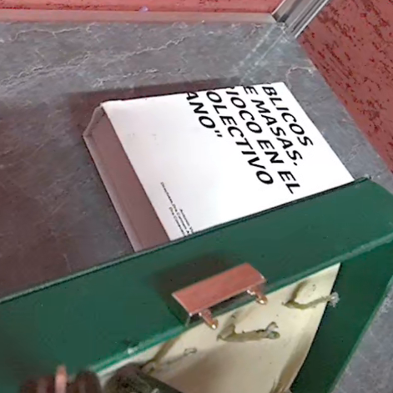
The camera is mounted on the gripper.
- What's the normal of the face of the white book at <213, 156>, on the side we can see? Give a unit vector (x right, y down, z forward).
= [0.51, -0.53, -0.68]
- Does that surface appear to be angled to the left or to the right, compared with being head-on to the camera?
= right
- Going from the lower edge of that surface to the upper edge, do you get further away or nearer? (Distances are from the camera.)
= further away
